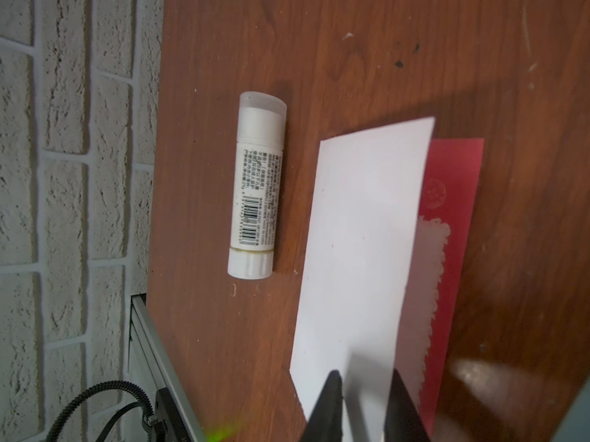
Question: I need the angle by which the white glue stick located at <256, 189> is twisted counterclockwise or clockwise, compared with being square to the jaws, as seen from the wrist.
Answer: clockwise by 8°

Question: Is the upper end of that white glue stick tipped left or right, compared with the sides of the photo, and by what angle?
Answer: right by 4°

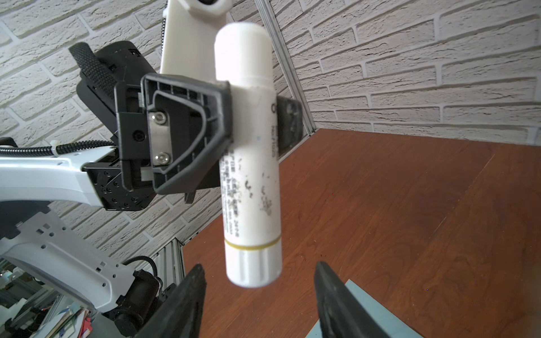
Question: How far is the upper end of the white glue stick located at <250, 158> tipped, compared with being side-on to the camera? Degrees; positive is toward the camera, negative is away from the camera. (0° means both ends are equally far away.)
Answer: 13

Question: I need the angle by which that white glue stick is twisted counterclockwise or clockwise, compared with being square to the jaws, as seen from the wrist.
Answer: counterclockwise by 1°

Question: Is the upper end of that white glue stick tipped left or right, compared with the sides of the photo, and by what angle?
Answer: left by 1°

